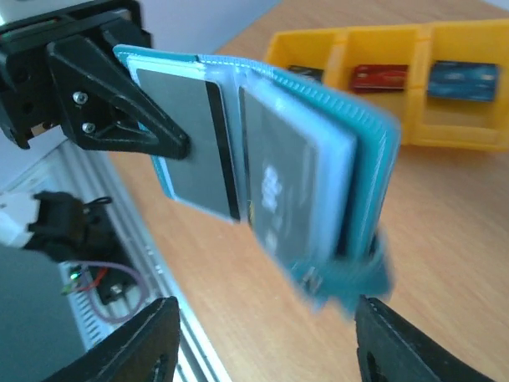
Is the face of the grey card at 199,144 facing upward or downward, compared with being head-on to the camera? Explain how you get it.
Normal (right, down, forward): (-0.52, 0.54, -0.66)
Result: downward

